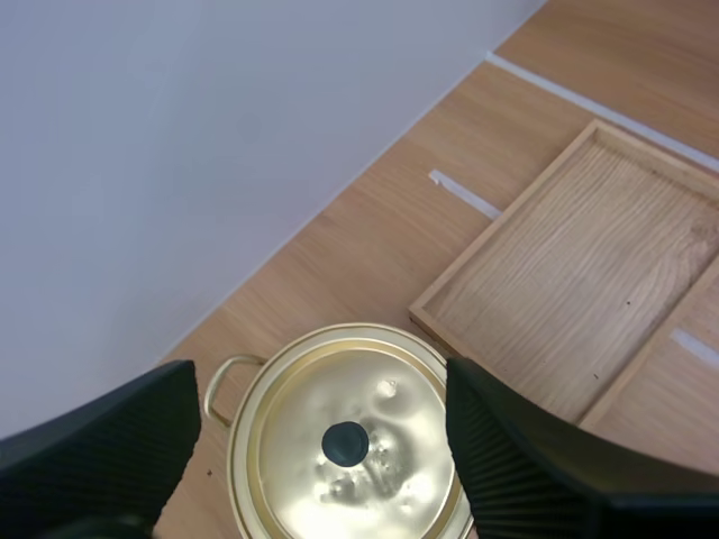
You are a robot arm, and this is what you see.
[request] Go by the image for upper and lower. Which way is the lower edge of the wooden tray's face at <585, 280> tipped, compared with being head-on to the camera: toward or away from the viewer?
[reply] Toward the viewer
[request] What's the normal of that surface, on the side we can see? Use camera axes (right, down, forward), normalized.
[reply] (-0.19, -0.41, -0.89)
